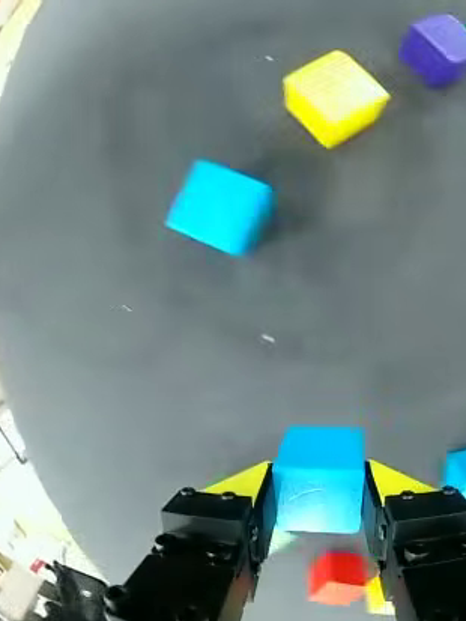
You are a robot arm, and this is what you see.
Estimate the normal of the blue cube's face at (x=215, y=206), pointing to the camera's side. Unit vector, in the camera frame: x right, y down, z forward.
(-0.21, 0.16, -0.96)

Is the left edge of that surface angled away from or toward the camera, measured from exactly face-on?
Away

